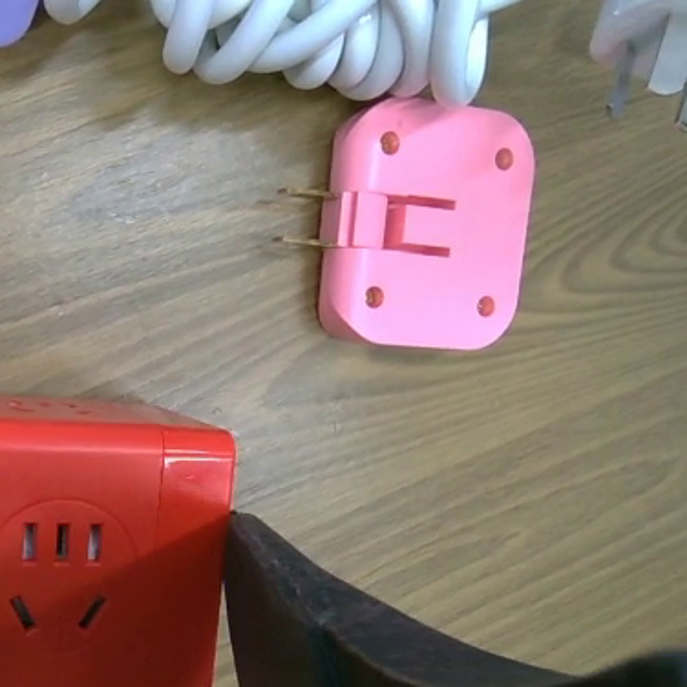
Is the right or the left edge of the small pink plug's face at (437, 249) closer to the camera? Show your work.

Normal (right, down, forward): x=0.49, y=0.03, z=-0.87
Result: Left.

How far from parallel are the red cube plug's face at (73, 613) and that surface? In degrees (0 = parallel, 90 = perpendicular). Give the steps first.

Normal (right, down, forward): x=0.50, y=0.05, z=-0.86
Other normal: x=0.49, y=0.03, z=-0.87
Result: 1 degree.

